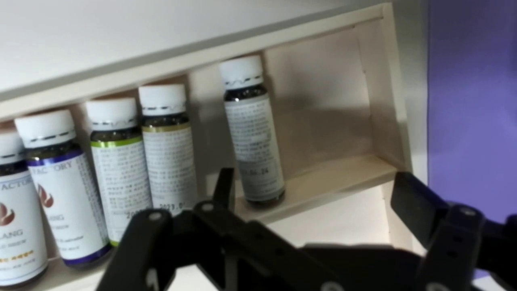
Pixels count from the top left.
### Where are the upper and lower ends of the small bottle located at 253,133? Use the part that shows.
237,58 and 269,205

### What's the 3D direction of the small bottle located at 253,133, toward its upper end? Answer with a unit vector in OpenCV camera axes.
(-0.21, -0.95, -0.21)

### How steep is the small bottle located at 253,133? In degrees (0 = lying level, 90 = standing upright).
4 degrees

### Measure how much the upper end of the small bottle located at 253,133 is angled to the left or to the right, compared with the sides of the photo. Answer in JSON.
{"direction": "left", "degrees": 12}

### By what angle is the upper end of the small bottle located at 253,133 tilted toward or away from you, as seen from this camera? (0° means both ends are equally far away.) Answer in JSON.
{"direction": "toward", "degrees": 10}

